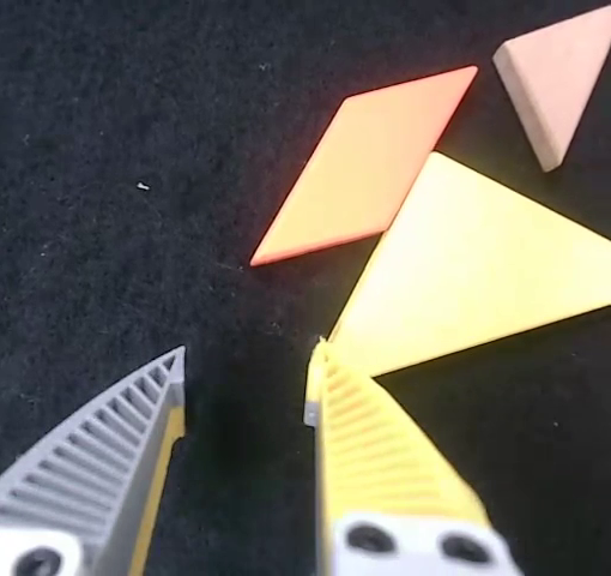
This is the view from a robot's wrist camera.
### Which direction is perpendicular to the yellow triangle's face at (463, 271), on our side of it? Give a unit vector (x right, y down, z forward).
(0.13, -0.09, -0.99)

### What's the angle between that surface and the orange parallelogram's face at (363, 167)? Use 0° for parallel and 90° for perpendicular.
1 degree

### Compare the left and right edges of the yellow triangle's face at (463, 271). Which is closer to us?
The left edge

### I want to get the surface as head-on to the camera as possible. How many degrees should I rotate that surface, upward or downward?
Turn it 7 degrees downward

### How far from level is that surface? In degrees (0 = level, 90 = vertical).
1 degree

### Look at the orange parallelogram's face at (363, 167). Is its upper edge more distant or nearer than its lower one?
More distant

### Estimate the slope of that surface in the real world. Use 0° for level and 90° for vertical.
1 degree

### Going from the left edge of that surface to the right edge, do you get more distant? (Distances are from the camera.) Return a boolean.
True

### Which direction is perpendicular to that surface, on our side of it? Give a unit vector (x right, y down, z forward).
(0.14, -0.10, -0.98)

